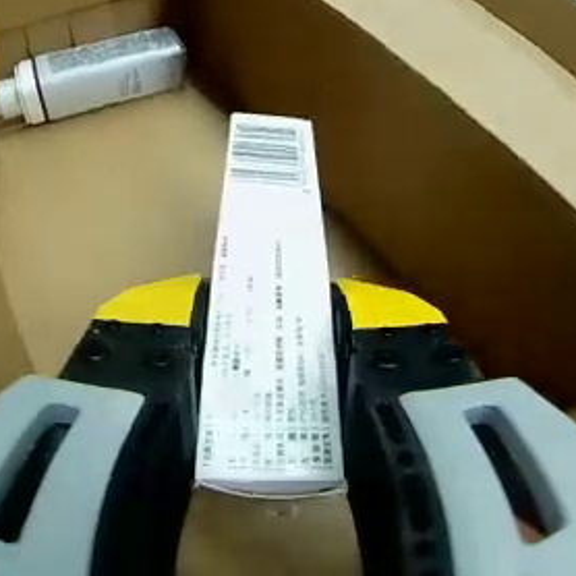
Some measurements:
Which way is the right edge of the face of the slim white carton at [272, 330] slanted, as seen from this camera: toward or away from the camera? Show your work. Normal (right, down, forward): x=0.17, y=-0.54, z=-0.82
Result: Away from the camera.
